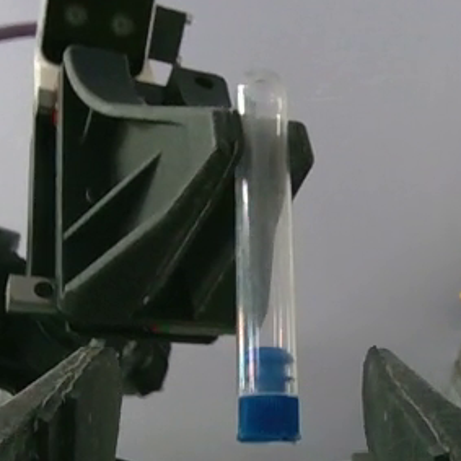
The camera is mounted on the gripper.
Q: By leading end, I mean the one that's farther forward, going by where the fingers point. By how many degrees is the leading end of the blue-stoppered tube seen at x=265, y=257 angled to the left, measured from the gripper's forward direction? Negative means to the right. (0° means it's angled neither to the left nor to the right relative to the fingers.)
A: 1
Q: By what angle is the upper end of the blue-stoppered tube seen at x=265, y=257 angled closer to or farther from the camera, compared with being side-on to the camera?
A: 21° farther from the camera
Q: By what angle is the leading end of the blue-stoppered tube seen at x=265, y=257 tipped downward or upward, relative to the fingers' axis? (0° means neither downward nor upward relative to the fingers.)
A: 22° upward
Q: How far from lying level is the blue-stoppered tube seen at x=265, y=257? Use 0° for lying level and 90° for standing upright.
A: 11°
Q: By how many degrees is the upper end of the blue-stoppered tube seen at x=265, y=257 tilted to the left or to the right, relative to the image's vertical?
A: 1° to the left
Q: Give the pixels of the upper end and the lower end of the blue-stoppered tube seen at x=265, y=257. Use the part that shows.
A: x=261, y=72 and x=268, y=441
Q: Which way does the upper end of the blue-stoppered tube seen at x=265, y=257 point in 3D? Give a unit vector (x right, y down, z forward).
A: [0.00, -0.93, 0.37]
